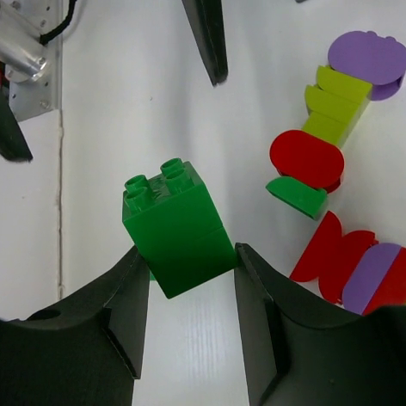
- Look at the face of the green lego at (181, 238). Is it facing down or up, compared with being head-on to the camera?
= Down
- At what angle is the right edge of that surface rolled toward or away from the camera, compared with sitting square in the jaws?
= Away from the camera by 9°
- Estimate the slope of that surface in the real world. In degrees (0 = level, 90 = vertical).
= 45°
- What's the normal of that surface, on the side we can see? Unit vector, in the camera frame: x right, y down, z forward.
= [0.17, 0.37, -0.91]
